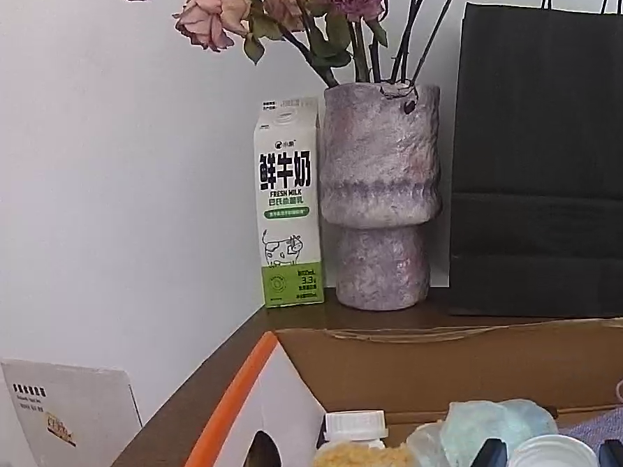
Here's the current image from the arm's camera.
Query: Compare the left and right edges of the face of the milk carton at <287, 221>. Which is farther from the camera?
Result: left
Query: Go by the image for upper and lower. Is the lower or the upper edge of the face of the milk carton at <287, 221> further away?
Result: lower
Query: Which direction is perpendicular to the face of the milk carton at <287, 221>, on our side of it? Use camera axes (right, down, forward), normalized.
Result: [-0.10, 0.18, -0.98]
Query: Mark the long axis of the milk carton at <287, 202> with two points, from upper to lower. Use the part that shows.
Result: <289, 98> and <293, 306>
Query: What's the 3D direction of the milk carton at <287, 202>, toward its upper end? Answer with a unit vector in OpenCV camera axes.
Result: [-0.05, -0.98, -0.17]
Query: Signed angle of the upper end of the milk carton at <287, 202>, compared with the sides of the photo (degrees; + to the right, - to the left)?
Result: -1
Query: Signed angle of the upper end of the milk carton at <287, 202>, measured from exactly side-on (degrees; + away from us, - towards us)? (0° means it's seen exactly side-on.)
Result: -6
